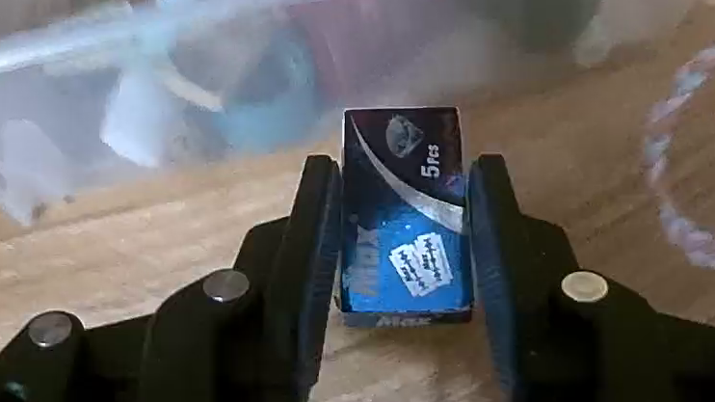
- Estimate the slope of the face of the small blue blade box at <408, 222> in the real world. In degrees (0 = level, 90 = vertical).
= 7°.
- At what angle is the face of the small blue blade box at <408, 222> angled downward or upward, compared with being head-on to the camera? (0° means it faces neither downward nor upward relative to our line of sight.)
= Upward by 18°.
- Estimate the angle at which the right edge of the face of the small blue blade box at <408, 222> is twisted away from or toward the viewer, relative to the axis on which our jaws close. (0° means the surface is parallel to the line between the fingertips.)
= Away from the viewer by 1°.
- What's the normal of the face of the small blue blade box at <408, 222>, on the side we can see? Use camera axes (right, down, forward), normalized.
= x=-0.04, y=-0.34, z=-0.94
